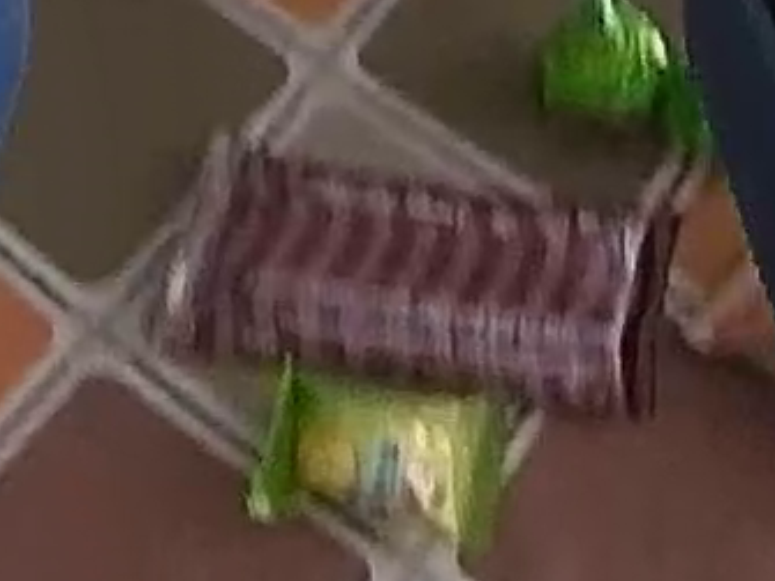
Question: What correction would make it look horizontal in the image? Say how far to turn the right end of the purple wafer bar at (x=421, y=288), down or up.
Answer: turn it up by 13°

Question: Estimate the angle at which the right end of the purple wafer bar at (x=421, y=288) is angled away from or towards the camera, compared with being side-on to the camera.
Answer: towards by 1°

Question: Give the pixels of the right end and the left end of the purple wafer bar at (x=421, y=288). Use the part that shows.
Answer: (x=665, y=336) and (x=179, y=226)

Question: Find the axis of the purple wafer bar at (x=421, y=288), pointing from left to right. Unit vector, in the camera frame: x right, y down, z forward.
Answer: x=0.97, y=0.24, z=-0.03

